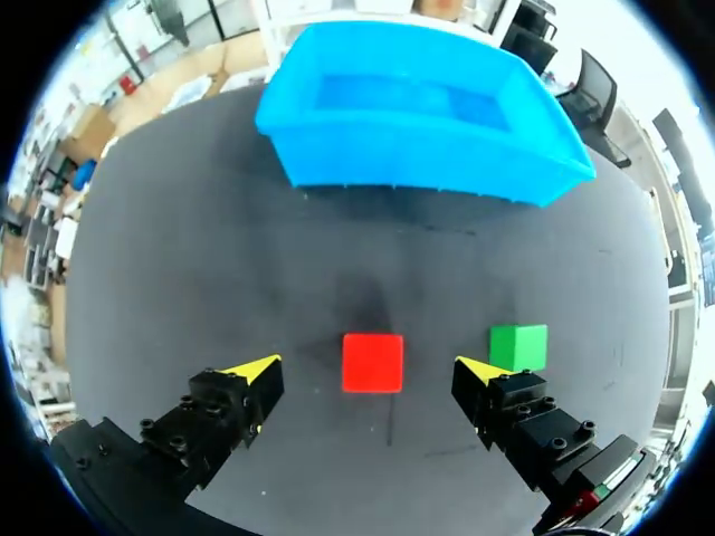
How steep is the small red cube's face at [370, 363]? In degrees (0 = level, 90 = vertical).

2°

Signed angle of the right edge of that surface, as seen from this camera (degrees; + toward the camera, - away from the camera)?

-3

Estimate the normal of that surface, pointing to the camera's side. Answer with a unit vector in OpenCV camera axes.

(0.00, -0.21, -0.98)

